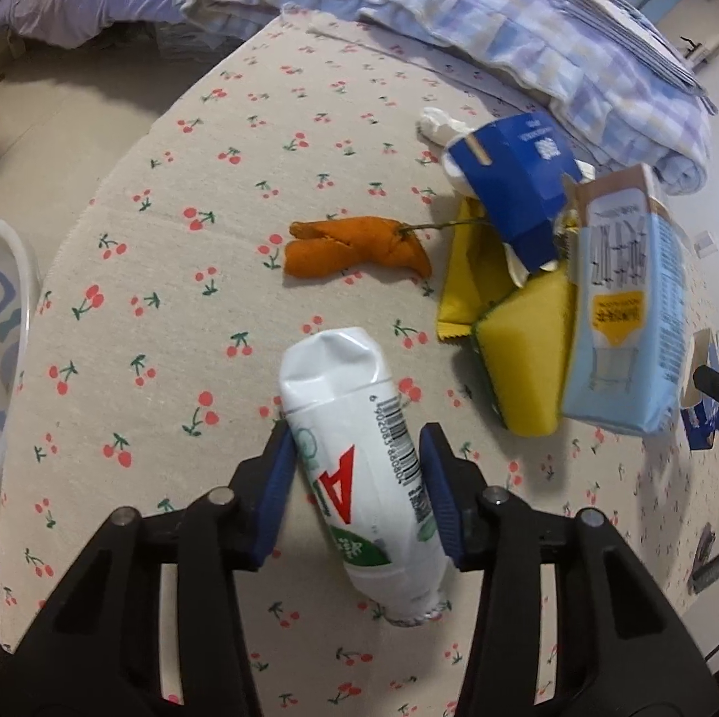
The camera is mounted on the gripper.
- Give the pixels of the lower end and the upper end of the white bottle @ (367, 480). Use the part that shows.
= (420, 623) and (317, 333)
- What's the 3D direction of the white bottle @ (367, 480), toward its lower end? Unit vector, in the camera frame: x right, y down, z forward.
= x=0.32, y=0.95, z=-0.07
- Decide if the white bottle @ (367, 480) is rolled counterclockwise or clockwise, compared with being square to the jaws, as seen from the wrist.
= counterclockwise
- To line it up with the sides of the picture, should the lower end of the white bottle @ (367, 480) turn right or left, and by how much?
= turn it 19° left
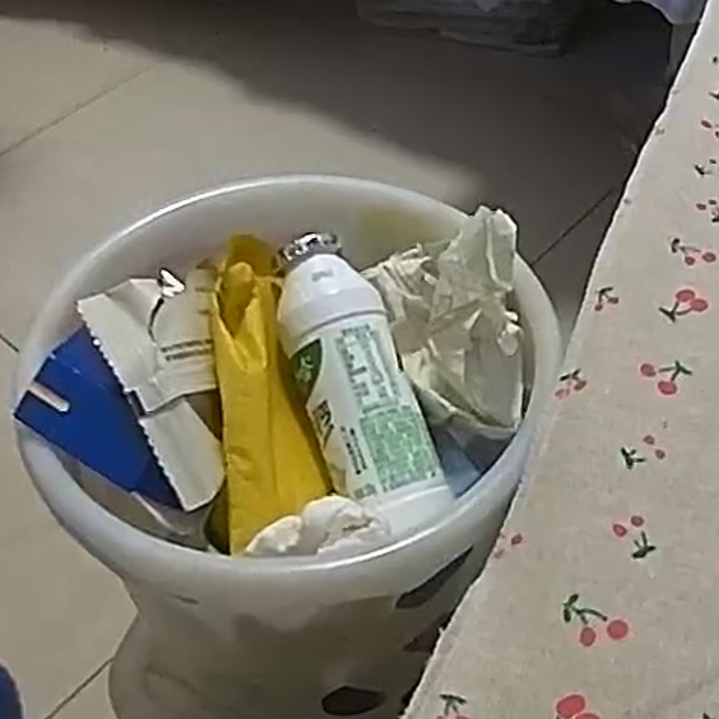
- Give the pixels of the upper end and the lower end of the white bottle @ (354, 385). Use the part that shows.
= (299, 239) and (410, 530)
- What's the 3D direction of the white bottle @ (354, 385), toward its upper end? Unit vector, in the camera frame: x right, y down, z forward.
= x=-0.34, y=-0.90, z=0.27
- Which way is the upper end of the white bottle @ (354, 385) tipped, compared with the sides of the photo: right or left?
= left
